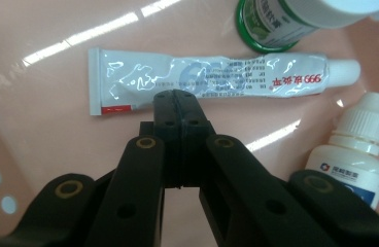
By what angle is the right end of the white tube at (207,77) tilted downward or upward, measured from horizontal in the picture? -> 1° up.
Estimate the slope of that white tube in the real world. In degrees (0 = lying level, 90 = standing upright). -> 8°.
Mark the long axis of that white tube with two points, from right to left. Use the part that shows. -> (359,74) and (87,80)
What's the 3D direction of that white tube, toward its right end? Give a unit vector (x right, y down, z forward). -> x=1.00, y=0.00, z=0.02
